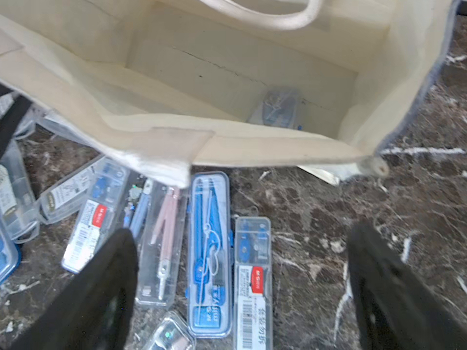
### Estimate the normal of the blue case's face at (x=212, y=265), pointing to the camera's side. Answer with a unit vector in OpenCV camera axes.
x=-0.20, y=-0.09, z=-0.98

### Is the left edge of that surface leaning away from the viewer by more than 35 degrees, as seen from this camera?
No

